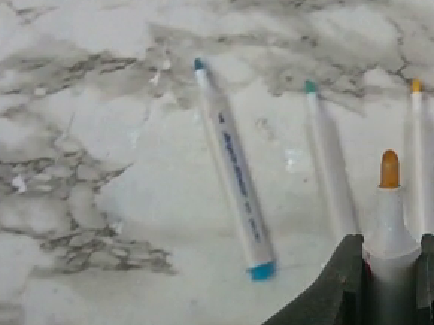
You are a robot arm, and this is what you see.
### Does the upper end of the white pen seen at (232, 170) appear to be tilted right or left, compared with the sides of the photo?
Left.

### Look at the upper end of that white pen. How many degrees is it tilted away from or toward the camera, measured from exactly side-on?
3 deg away.

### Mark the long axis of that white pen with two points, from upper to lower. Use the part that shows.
(198, 58) and (266, 278)

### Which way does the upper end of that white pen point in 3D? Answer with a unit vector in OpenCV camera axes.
(-0.28, -0.96, 0.07)

